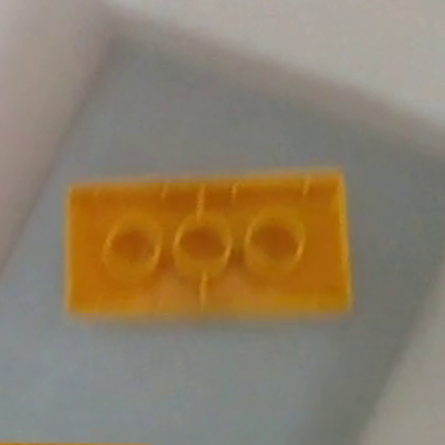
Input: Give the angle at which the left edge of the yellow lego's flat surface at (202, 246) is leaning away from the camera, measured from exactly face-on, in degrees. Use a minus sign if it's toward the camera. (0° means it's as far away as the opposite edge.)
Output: -2
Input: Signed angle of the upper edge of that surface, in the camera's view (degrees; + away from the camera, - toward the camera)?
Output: 3
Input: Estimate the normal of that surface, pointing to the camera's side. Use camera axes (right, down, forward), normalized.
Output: (0.07, -0.08, -0.99)
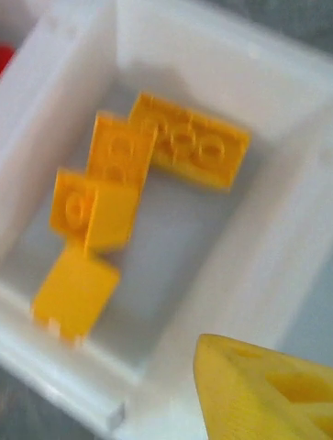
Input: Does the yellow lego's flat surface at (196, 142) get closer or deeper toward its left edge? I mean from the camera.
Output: Closer.
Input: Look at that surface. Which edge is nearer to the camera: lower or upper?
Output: Lower.
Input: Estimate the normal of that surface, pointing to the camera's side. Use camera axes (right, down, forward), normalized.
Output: (0.12, -0.16, -0.98)
